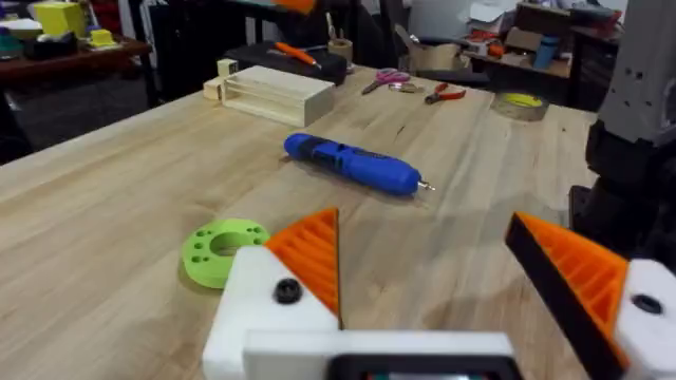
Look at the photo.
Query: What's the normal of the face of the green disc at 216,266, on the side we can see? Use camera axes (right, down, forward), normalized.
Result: [0.06, -0.84, -0.55]
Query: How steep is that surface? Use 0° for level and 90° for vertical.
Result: 0 degrees.
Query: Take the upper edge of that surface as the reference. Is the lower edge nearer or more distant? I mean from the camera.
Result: Nearer.
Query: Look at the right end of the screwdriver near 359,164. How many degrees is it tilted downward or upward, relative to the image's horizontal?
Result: Downward by 18 degrees.
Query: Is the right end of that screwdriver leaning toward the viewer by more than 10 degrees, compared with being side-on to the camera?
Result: Yes.
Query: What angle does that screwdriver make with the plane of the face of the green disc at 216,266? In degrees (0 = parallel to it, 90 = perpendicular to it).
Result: 1 degree.
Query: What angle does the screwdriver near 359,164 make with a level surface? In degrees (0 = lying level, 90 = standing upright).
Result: 2 degrees.
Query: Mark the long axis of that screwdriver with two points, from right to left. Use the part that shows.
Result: 434,189 and 285,140
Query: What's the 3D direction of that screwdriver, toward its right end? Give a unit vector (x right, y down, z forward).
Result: [0.85, 0.31, -0.43]
